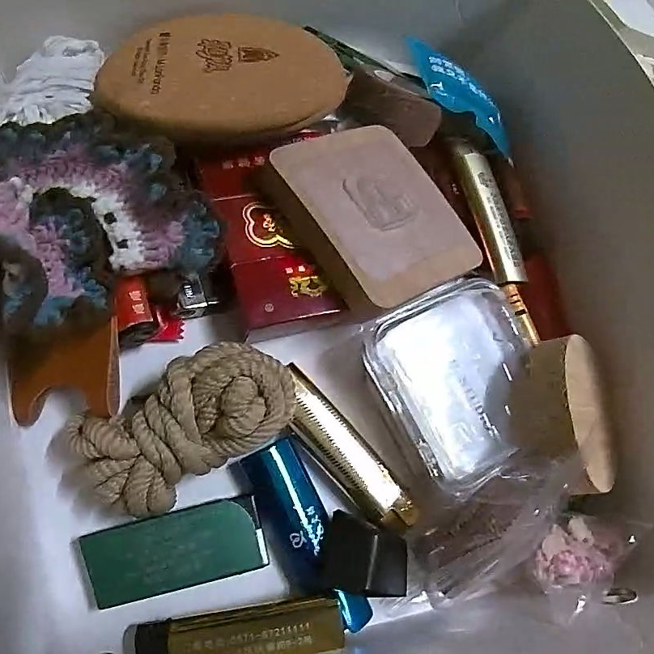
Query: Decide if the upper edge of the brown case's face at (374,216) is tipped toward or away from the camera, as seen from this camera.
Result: away from the camera
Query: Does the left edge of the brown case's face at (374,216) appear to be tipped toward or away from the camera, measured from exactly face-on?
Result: toward the camera
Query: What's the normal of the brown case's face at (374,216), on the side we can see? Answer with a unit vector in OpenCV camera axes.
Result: [0.35, -0.29, -0.89]
